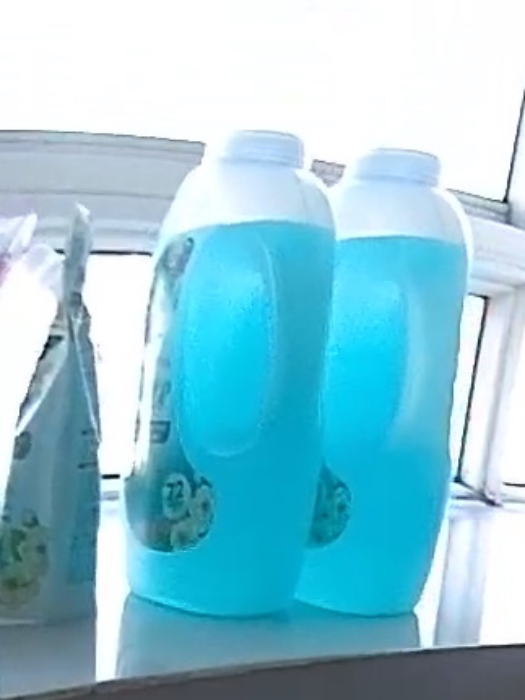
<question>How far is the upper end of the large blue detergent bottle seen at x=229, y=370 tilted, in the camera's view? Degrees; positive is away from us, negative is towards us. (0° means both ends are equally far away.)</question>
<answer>8</answer>
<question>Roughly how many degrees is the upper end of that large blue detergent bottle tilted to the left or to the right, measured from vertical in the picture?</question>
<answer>Right by 6°</answer>
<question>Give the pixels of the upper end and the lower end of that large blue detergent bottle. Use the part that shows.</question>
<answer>x=265, y=130 and x=210, y=616</answer>
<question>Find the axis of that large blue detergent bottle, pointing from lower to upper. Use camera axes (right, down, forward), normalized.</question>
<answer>[0.07, -0.99, 0.15]</answer>
